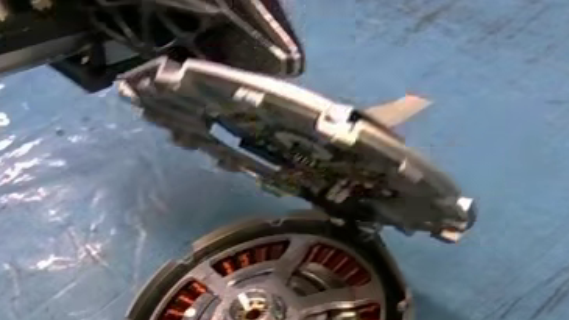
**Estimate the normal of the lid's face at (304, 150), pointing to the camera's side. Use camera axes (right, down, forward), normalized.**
x=-0.43, y=0.86, z=-0.28

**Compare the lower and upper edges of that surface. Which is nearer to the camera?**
The upper edge.

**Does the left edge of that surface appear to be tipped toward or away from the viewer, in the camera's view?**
Away from the viewer.

